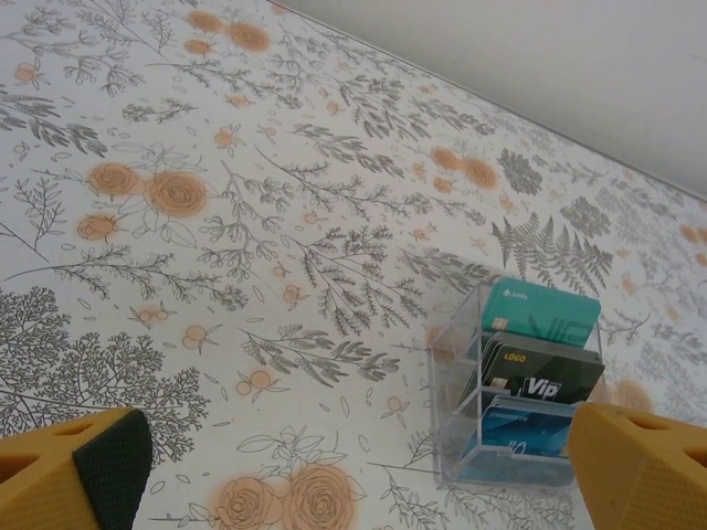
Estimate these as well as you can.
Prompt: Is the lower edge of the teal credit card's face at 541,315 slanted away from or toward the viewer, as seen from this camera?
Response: away

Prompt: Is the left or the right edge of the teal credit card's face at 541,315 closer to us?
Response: left

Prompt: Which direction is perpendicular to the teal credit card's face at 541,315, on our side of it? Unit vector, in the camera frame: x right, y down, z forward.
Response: (0.26, 0.25, -0.93)

